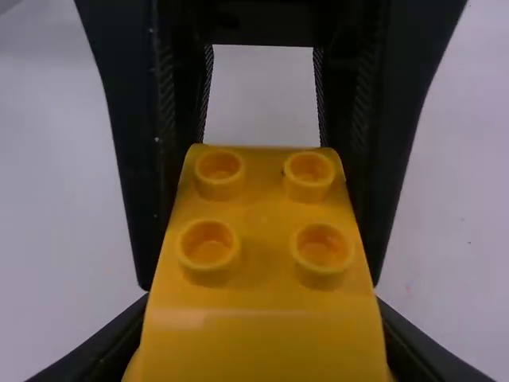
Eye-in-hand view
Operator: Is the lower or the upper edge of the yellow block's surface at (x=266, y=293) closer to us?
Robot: lower
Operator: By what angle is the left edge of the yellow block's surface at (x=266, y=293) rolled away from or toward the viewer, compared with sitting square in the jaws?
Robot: 3 degrees toward
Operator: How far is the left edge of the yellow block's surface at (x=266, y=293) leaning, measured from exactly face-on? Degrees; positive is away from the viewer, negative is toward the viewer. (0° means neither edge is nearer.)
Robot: -4
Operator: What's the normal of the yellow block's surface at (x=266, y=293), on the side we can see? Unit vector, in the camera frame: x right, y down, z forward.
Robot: x=0.04, y=-0.65, z=-0.76
